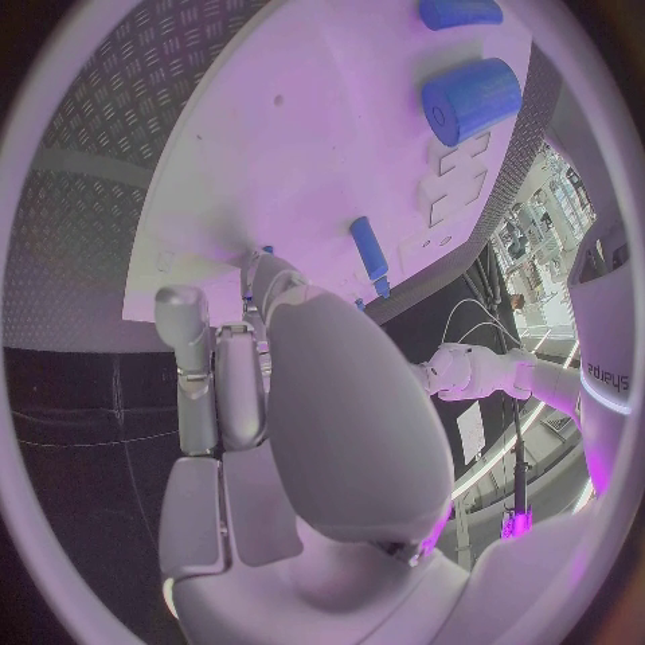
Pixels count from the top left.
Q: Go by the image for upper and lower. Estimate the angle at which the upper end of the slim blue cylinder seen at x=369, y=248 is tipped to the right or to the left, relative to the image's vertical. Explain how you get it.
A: Ends: upper x=357, y=219; lower x=380, y=278
Result: 22 deg left
